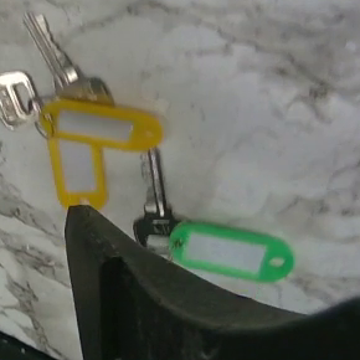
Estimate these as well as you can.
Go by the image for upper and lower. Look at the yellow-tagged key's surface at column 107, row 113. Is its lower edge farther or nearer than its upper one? farther
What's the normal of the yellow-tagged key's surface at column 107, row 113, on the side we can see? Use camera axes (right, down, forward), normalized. x=-0.01, y=0.76, z=-0.65
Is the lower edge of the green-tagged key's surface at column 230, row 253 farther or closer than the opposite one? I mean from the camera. farther
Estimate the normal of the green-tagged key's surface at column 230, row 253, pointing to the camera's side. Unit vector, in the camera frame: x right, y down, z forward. x=-0.04, y=0.46, z=-0.89
